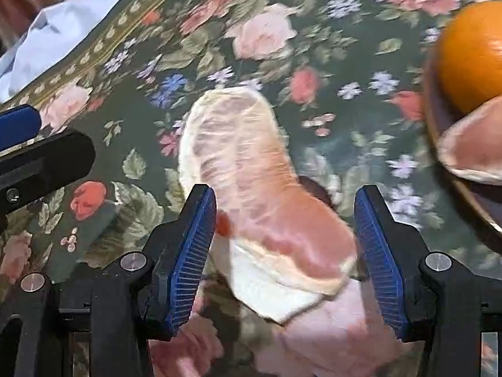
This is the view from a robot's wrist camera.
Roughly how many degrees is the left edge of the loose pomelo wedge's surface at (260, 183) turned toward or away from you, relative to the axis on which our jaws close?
toward by 4 degrees
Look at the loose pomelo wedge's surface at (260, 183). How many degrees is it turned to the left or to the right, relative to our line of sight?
right by 2 degrees
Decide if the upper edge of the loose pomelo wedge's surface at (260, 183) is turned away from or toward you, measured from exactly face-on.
away
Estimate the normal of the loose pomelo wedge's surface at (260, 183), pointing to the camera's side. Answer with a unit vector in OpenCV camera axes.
[0.00, -0.46, -0.89]
